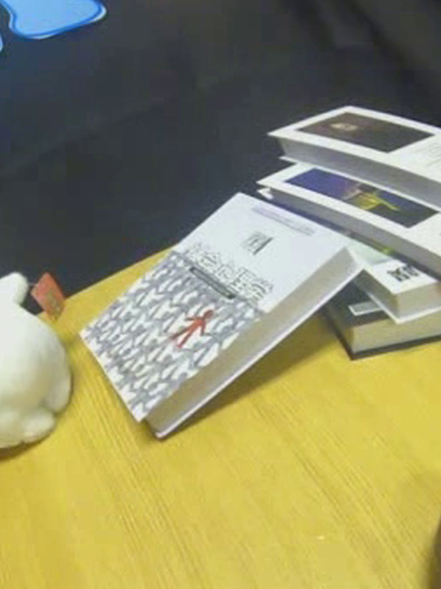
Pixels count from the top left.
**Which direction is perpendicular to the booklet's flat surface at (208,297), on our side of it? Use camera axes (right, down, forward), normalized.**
[-0.51, -0.63, -0.59]

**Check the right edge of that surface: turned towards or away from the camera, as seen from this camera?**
Towards the camera.

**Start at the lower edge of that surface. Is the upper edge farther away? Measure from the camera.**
Yes.

